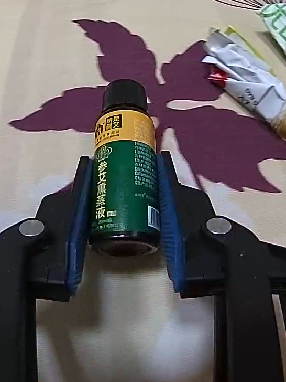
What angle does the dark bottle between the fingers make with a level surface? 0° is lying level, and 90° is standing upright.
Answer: 7°.
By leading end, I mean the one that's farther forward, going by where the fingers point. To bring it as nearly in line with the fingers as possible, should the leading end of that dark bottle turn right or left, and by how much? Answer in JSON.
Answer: {"turn": "none", "degrees": 0}
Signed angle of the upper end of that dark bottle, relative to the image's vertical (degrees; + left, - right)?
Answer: 1
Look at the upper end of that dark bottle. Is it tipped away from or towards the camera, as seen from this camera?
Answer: Away.
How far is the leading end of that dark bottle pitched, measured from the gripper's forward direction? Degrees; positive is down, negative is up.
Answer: -28
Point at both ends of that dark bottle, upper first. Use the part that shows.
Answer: [123, 79] and [127, 256]
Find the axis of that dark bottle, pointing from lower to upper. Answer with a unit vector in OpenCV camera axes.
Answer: (-0.05, -0.88, 0.47)
